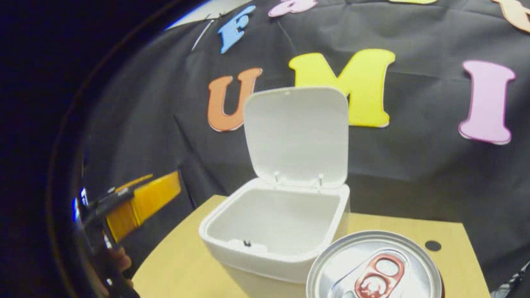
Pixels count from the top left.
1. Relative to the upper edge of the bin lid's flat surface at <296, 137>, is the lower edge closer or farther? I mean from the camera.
farther
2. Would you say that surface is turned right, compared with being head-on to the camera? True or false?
false
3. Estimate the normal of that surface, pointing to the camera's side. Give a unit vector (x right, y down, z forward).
x=-0.53, y=0.33, z=-0.78
